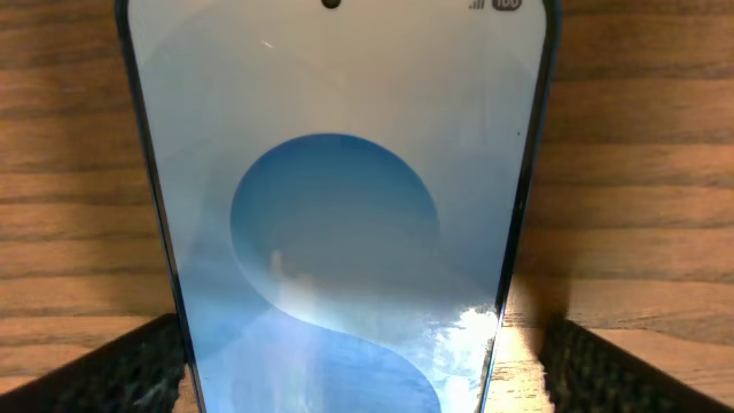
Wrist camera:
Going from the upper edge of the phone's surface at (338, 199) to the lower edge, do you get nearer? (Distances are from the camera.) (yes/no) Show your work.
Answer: Normal (right, down, forward): x=-0.03, y=0.40, z=-0.91
Result: No.
